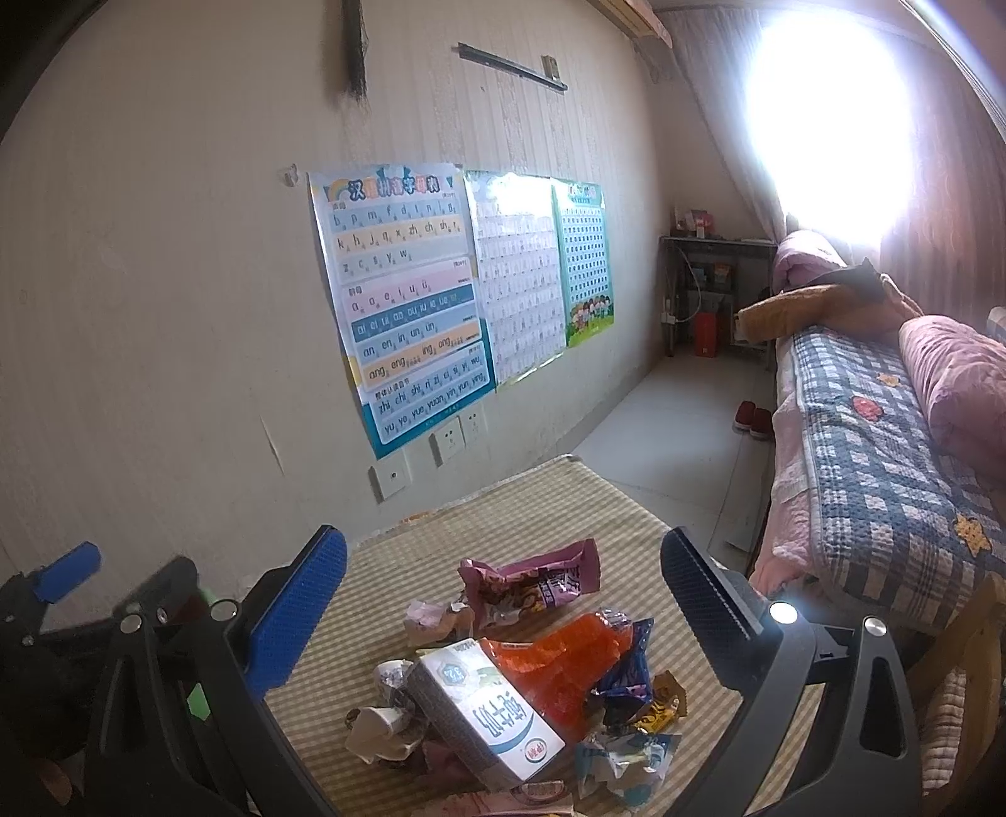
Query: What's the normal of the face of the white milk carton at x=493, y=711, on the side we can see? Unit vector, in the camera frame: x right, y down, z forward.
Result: x=0.46, y=-0.83, z=-0.32
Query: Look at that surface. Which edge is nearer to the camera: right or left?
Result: the left edge
